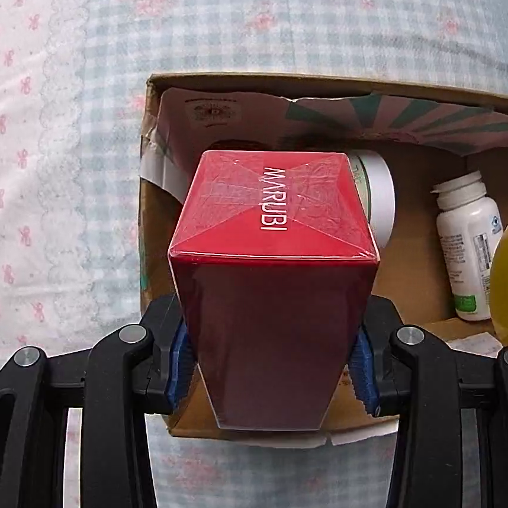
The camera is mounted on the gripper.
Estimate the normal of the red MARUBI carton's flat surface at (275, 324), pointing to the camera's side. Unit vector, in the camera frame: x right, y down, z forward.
(-0.04, 0.67, -0.74)
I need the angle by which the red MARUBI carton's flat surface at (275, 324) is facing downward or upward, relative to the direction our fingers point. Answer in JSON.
{"direction": "down", "degrees": 14}
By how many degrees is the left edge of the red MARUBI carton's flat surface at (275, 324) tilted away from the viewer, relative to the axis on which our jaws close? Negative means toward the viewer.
0
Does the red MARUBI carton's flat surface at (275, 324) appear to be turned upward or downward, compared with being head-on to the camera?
down
